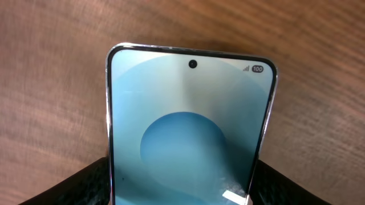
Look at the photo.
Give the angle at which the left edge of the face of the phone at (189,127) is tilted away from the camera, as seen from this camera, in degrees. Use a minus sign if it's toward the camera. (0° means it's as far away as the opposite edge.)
-4
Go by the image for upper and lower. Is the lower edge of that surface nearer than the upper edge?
no
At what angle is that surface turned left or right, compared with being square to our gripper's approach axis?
right by 2°
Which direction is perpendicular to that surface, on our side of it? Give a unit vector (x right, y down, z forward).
(0.03, 0.27, -0.96)
